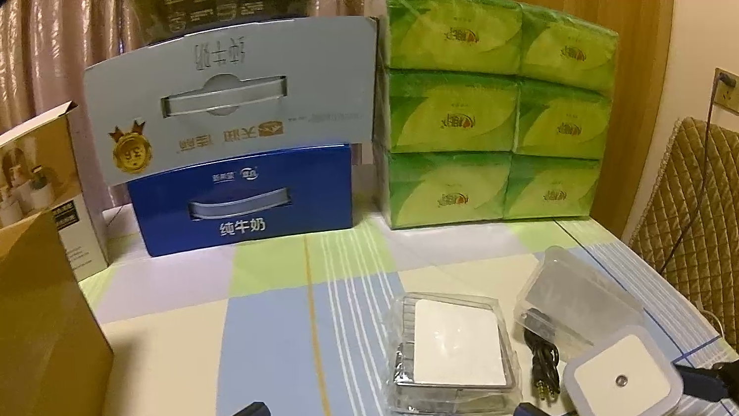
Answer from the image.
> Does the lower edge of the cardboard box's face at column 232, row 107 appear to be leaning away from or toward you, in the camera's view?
away
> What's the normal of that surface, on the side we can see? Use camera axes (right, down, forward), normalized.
[0.22, 0.42, -0.88]
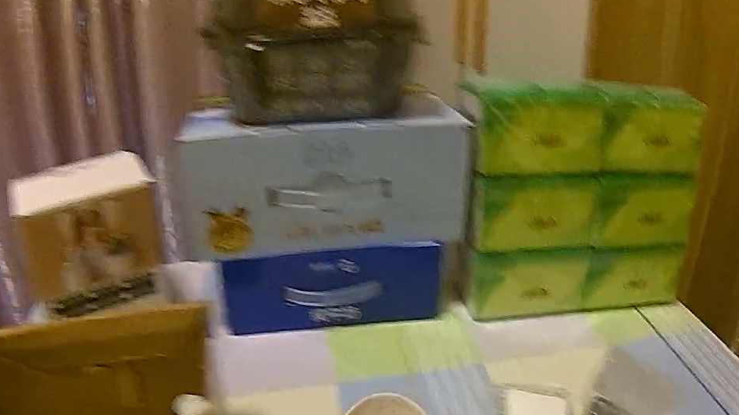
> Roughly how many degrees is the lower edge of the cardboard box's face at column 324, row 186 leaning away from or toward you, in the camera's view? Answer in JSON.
{"direction": "away", "degrees": 20}
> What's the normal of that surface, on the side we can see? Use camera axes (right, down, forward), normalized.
[0.17, 0.37, -0.91]
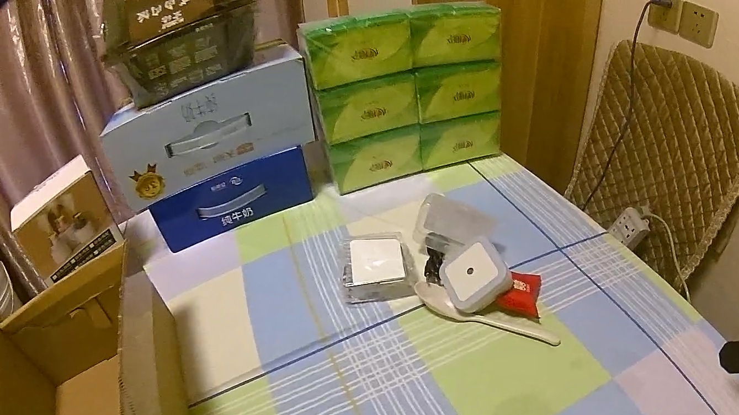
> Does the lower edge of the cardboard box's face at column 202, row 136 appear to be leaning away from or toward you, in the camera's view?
away
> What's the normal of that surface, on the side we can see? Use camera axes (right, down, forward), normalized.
[0.34, 0.50, -0.79]
